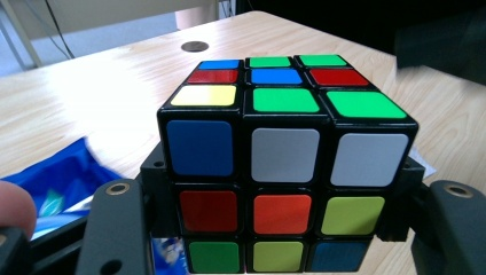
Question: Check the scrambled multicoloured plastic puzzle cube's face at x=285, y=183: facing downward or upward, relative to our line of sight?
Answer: Down

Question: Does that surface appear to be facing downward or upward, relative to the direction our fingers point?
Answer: Down

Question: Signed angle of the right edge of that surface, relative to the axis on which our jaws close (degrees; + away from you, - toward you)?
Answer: -3

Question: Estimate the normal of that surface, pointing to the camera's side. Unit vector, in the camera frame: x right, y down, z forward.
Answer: x=-0.05, y=0.45, z=-0.89

